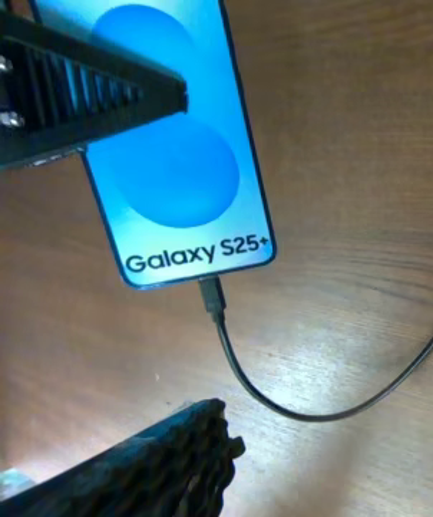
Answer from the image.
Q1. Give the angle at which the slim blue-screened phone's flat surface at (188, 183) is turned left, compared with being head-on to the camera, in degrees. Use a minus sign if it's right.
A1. 5

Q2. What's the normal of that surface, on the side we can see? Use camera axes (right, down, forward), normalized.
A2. x=-0.04, y=0.24, z=-0.97

